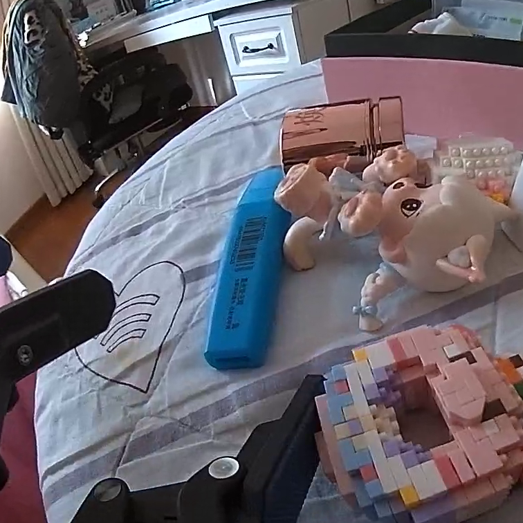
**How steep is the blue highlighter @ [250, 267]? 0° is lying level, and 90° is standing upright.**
4 deg

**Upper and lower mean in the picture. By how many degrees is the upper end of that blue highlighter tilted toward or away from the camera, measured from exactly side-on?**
44 deg away

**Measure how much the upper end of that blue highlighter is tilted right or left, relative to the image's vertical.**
9 deg right

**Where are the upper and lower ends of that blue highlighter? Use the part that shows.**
[270, 164] and [237, 372]

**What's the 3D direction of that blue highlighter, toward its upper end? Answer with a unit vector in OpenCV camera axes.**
(0.11, -0.73, 0.67)

